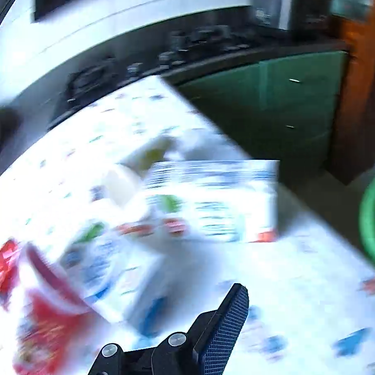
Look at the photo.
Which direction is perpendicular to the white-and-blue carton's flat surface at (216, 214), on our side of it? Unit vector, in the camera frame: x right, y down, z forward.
[-0.29, 0.71, -0.64]
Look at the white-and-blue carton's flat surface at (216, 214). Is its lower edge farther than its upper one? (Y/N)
Y
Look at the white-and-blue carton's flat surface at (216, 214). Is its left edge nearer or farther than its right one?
farther
